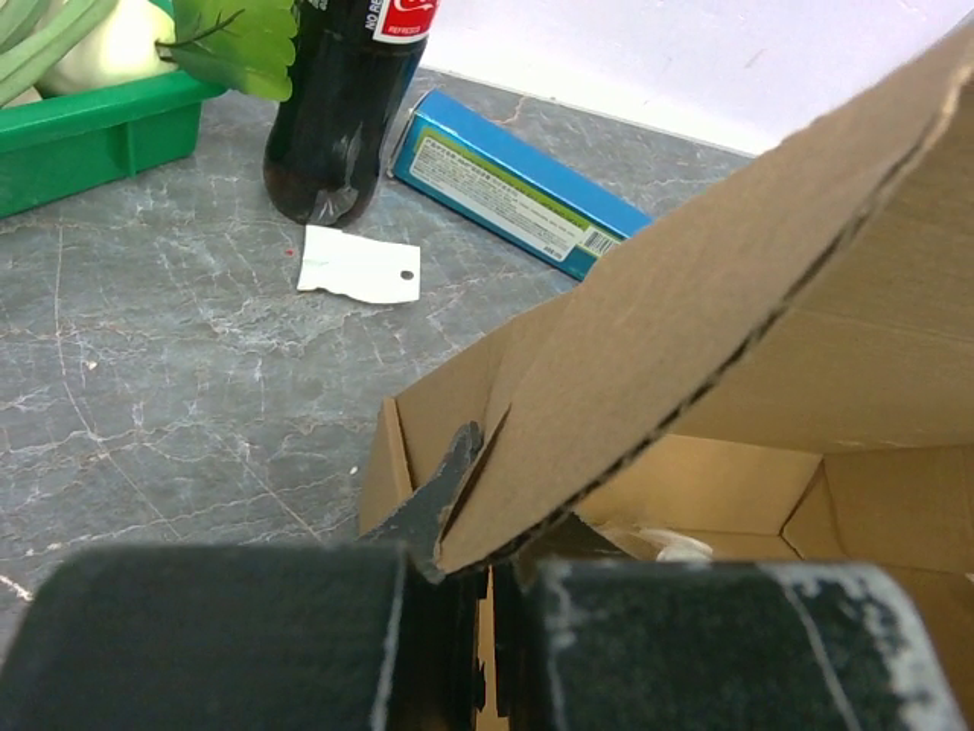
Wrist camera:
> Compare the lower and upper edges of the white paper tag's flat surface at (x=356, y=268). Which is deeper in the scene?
upper
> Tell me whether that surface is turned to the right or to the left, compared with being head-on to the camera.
right
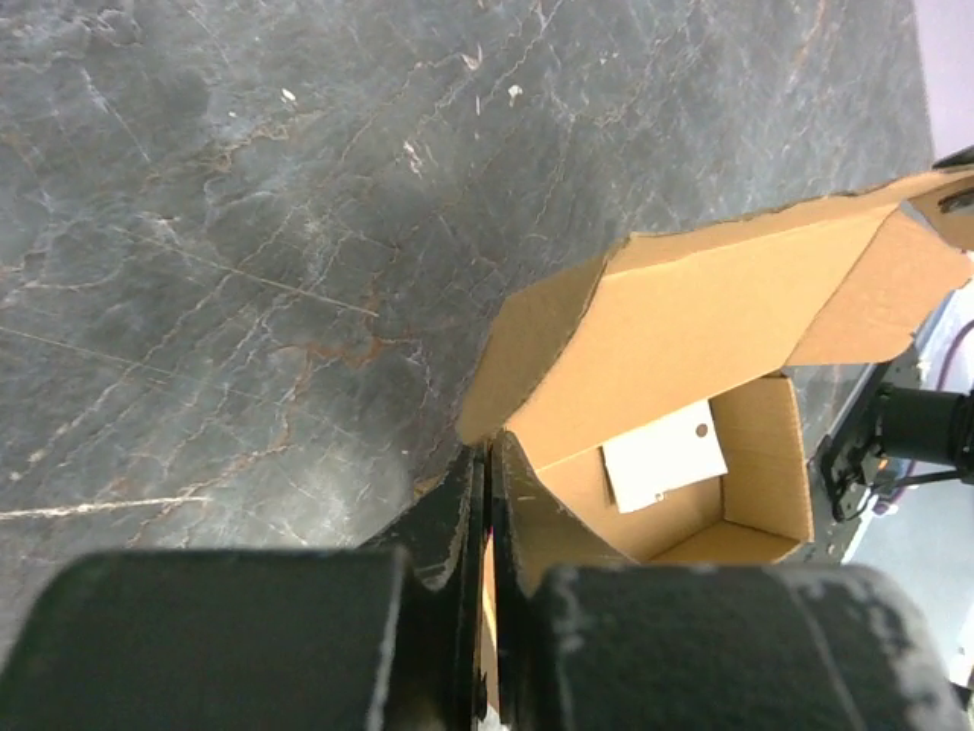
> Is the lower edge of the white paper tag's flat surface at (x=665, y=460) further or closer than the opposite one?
further
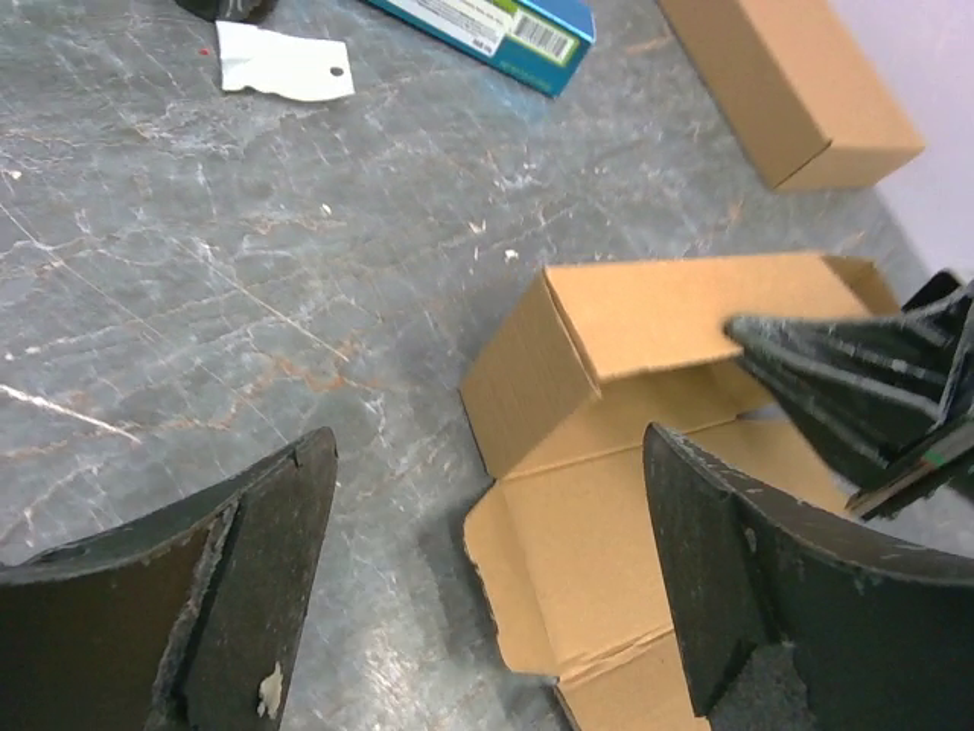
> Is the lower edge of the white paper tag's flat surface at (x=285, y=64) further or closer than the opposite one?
closer
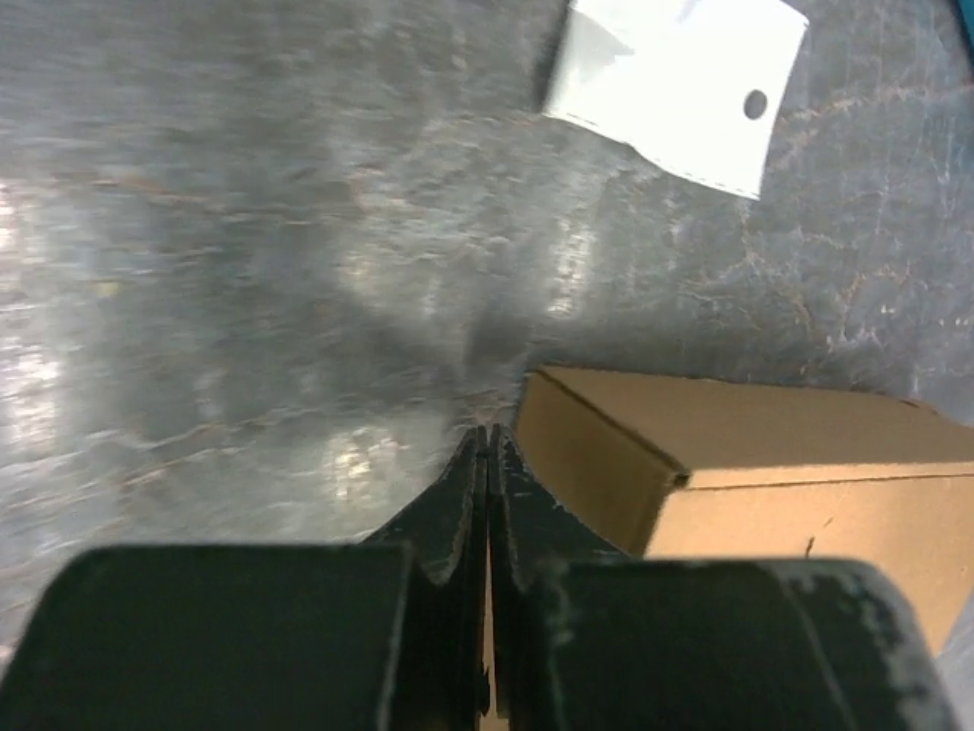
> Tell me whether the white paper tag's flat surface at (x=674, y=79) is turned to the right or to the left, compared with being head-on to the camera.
right
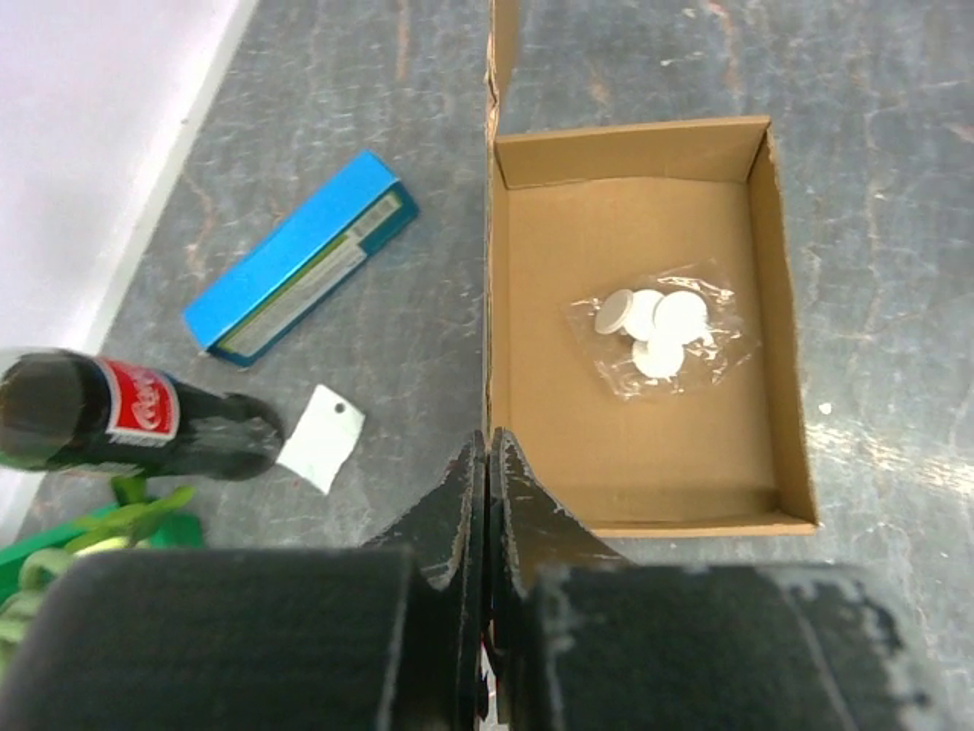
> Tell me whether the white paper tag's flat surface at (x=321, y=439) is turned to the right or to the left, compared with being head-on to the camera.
left
